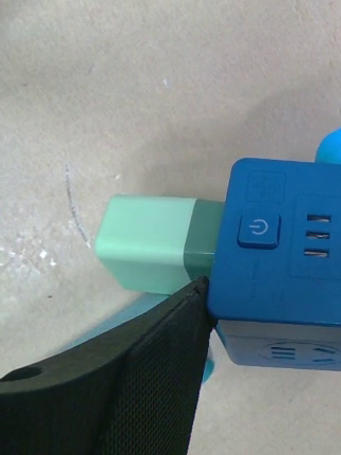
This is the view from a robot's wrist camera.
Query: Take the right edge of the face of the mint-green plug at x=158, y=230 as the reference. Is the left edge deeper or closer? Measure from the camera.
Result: deeper
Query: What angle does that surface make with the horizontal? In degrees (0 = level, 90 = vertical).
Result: 38°
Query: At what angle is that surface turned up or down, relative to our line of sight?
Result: up by 25°
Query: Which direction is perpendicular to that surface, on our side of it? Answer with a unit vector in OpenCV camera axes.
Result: (-0.28, -0.41, -0.87)
